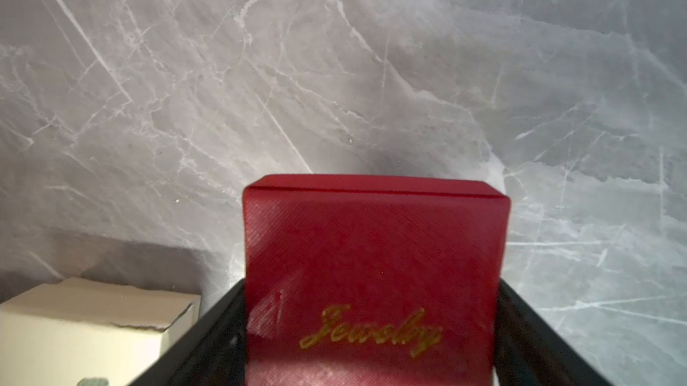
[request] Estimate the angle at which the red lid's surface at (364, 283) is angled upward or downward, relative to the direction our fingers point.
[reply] 24° upward
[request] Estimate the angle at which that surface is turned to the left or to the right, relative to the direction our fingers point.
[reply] 0°
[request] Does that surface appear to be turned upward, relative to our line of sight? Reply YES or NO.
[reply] NO
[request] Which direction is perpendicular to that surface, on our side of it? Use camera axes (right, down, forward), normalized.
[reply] (-0.10, 0.22, -0.97)
